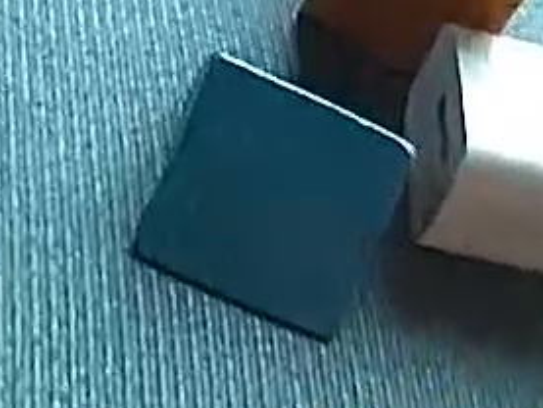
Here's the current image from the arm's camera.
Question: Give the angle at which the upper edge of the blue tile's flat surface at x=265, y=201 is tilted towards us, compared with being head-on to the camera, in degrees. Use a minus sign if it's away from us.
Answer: 7

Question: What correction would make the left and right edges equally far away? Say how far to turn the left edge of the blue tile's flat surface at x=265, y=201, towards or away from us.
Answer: turn it away from us by 6°

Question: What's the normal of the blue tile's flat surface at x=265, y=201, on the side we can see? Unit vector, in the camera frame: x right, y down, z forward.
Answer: x=0.12, y=0.13, z=-0.98

